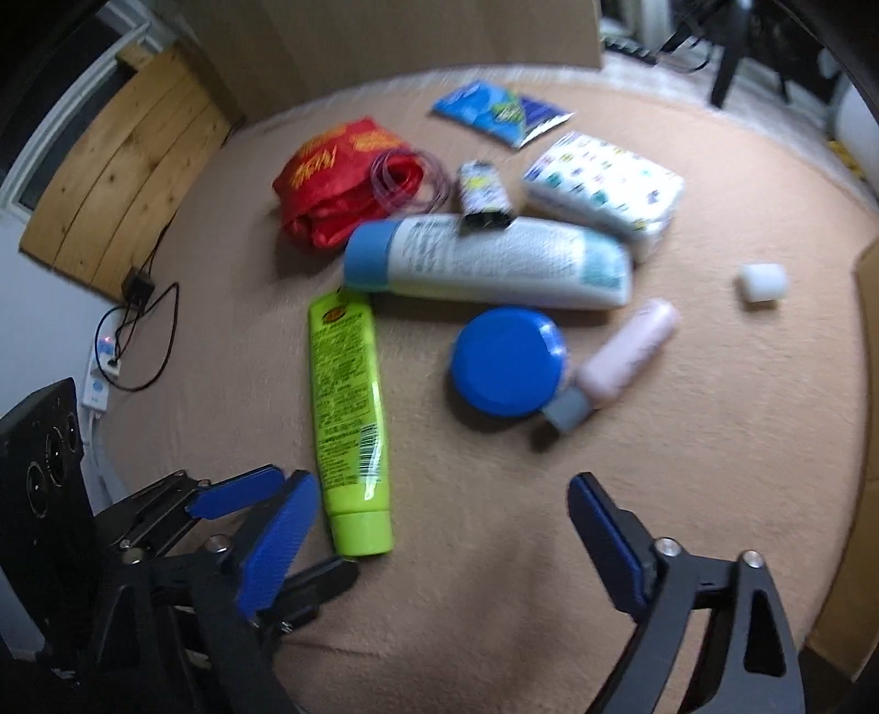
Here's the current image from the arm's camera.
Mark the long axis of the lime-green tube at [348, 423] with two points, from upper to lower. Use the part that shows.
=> [339, 289] and [367, 555]
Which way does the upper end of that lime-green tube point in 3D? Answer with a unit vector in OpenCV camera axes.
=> (-0.19, -0.86, 0.47)
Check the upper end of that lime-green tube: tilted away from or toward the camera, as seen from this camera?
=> away
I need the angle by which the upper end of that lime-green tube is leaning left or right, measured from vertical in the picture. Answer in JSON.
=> {"direction": "left", "degrees": 6}
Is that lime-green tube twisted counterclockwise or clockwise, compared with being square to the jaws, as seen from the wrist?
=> counterclockwise
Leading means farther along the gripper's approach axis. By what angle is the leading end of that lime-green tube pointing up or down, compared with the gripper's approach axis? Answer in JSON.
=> {"direction": "up", "degrees": 50}
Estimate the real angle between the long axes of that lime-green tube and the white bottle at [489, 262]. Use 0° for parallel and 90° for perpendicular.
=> 64°
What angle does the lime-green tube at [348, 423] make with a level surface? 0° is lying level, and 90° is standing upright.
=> 6°
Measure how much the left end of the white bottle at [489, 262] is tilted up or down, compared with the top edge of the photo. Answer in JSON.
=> {"direction": "up", "degrees": 4}
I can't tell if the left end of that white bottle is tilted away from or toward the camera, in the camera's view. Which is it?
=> away
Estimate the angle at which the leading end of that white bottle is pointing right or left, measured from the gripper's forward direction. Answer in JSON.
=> {"direction": "left", "degrees": 71}
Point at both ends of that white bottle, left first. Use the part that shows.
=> [344, 260] and [632, 278]
